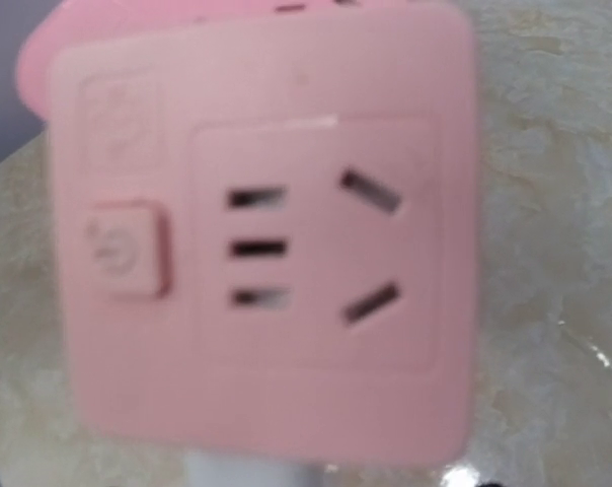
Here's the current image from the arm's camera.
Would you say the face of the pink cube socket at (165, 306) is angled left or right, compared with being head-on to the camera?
Left.
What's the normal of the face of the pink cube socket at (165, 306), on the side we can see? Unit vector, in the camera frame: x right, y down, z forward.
[-0.17, 0.06, -0.98]
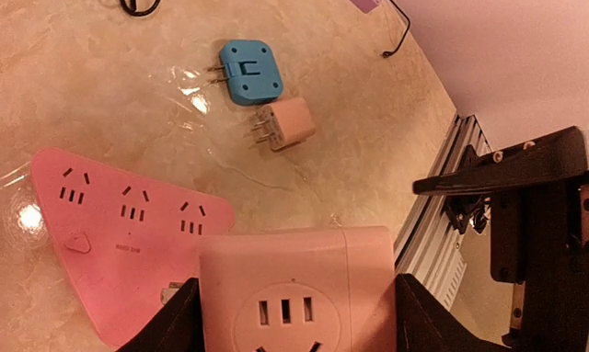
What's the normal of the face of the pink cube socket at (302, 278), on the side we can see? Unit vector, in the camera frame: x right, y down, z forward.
[0.16, -0.12, -0.98]
